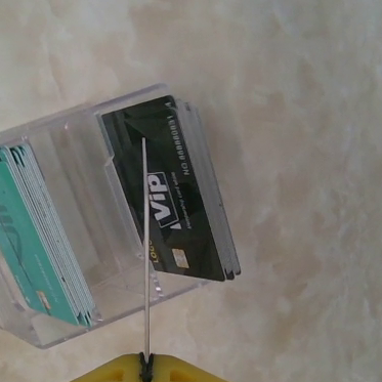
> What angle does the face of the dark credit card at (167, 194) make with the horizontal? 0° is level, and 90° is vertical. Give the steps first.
Normal (right, down, forward): [-0.58, 0.39, -0.72]
Up: [0.47, 0.11, -0.87]
Result: 67 degrees
